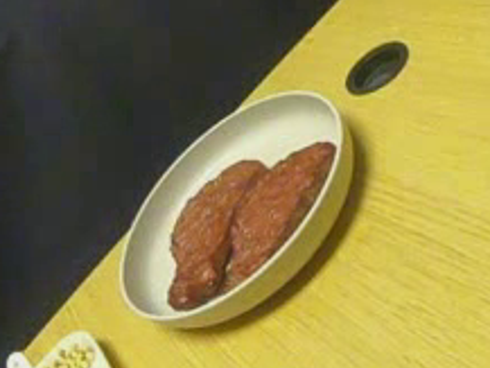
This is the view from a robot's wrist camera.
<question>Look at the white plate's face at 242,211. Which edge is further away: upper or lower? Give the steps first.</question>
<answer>Normal (right, down, forward): [-0.66, -0.59, -0.46]
Result: Upper</answer>
